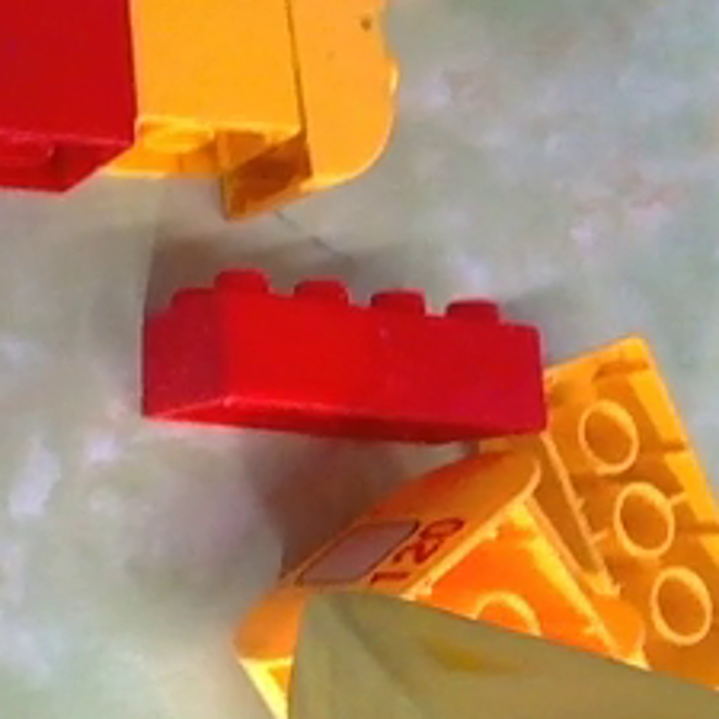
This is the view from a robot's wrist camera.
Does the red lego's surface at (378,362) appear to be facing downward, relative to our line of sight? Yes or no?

no

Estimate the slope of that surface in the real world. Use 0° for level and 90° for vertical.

1°

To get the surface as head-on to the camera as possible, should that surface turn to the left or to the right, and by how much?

turn it left by 35°

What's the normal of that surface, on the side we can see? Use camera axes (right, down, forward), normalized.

x=0.56, y=-0.15, z=-0.82

